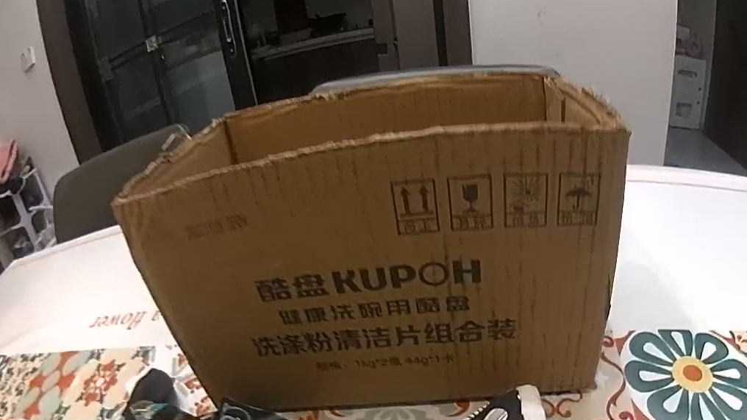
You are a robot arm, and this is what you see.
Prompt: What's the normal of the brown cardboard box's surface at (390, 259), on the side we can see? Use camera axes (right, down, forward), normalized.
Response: (-0.13, 0.44, -0.89)

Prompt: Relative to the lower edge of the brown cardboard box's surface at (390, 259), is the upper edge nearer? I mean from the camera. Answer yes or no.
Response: yes

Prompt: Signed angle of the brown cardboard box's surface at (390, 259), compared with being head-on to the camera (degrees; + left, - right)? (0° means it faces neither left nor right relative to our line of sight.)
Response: 6

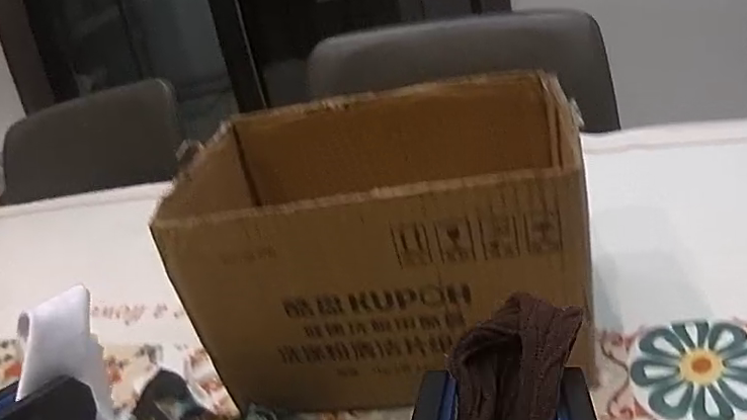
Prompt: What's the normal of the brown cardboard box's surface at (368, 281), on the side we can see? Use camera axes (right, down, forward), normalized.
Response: (-0.15, 0.52, -0.84)

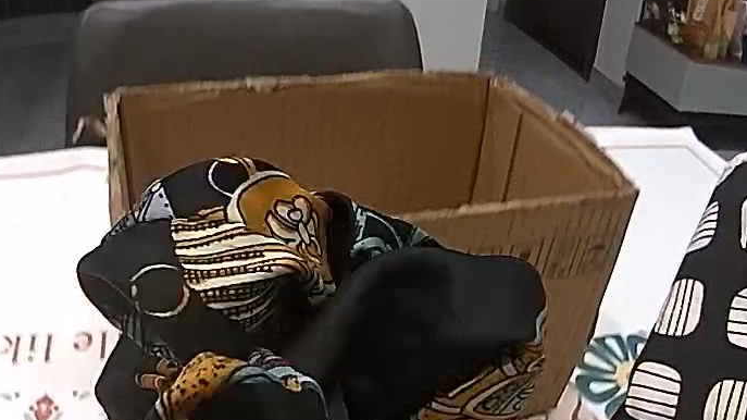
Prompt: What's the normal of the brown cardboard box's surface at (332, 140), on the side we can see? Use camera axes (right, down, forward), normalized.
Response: (0.34, 0.50, -0.80)

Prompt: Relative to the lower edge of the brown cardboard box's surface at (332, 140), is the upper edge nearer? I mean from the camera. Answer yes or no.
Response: yes

